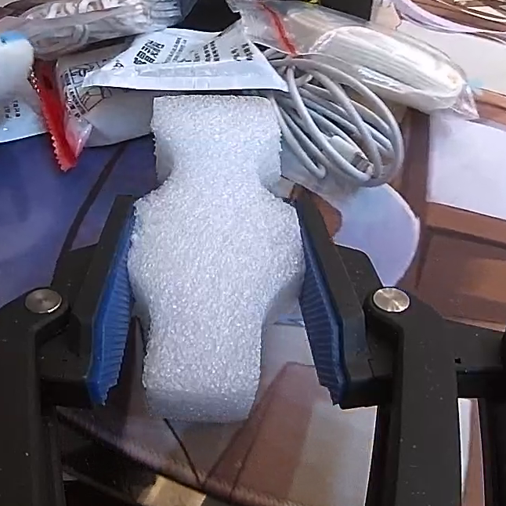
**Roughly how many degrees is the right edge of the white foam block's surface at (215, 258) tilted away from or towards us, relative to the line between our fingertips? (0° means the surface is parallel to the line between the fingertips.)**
1 degree away

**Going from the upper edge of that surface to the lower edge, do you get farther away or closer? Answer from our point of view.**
Closer

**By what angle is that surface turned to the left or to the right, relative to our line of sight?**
1 degree right

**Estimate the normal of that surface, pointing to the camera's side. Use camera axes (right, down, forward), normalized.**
[0.07, -0.58, -0.81]

